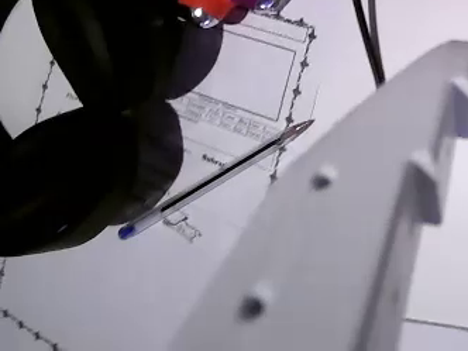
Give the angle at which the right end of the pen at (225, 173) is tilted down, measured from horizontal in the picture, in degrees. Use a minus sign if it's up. -31
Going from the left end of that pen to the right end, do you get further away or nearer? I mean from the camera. Nearer
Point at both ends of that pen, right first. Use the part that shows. (313, 120) and (119, 237)
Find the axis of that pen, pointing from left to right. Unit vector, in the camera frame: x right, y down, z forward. [0.66, -0.38, -0.64]
